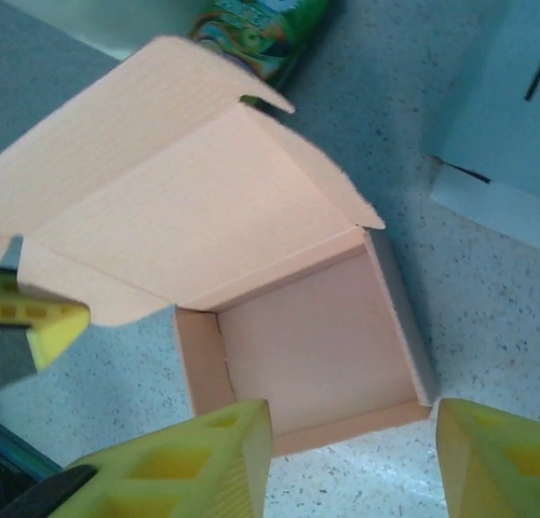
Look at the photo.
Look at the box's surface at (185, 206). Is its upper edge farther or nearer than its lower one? nearer
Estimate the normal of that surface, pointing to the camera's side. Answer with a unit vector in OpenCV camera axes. [0.11, 0.86, -0.51]
